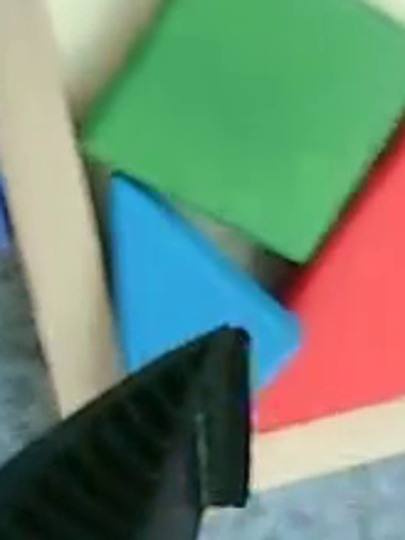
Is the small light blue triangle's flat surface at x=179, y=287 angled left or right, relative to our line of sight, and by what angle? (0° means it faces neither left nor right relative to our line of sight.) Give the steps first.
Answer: Normal (right, down, forward): [0.07, 0.39, -0.92]
Result: 3 deg right
